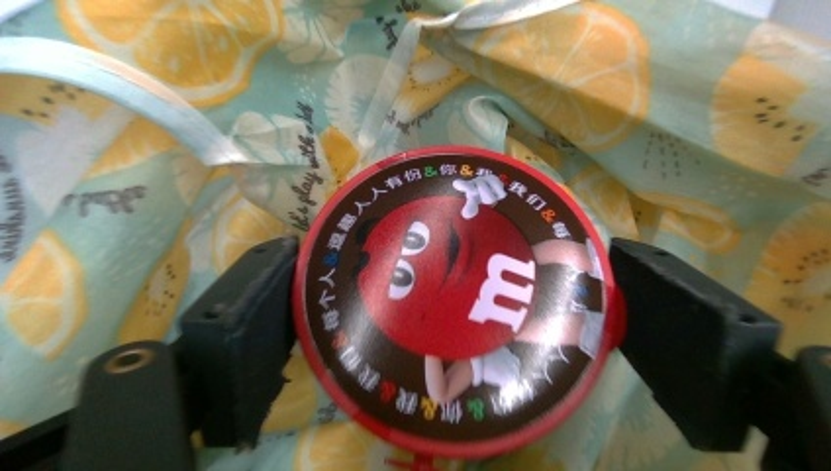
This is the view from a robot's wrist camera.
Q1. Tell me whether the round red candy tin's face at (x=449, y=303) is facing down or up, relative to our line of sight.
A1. up

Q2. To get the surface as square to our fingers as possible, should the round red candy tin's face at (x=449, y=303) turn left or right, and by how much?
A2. turn it 5° right

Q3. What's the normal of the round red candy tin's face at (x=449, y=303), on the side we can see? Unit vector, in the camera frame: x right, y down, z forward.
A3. [-0.06, -0.35, -0.93]

